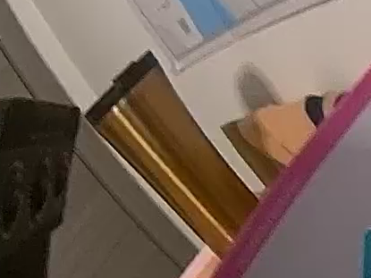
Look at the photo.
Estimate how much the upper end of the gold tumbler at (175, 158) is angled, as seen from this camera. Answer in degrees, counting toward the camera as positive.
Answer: 14
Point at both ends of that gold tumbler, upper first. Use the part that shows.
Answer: (113, 80) and (243, 233)
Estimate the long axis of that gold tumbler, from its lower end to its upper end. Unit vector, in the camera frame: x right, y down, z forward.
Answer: [-0.65, -0.72, -0.23]
